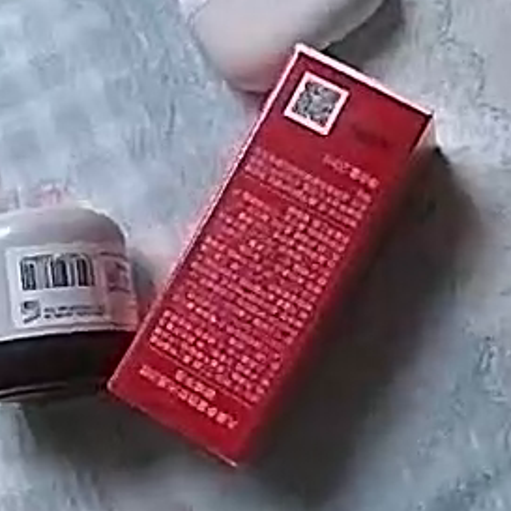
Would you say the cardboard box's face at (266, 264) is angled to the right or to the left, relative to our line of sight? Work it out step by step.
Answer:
Normal (right, down, forward): x=-0.17, y=-0.12, z=-0.98
Result: left
